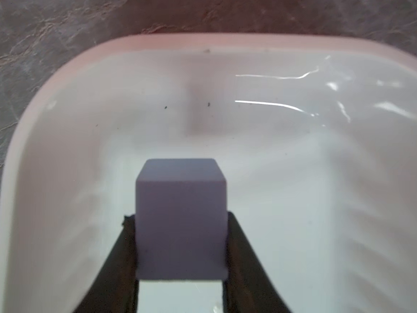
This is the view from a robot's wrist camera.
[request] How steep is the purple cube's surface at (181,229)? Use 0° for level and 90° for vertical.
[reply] 4°.
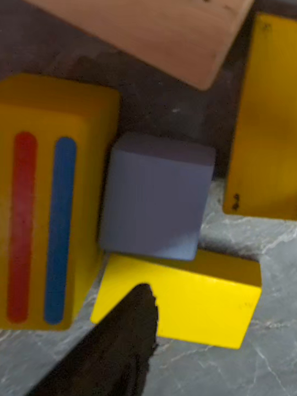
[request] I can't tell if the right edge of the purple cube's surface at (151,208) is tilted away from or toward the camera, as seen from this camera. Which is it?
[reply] Toward.
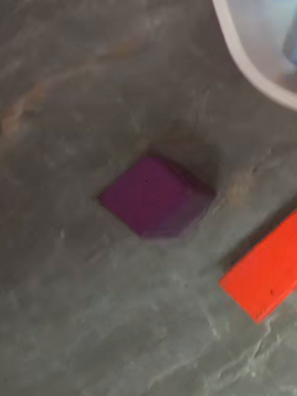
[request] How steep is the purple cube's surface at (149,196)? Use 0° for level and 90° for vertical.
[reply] 1°.
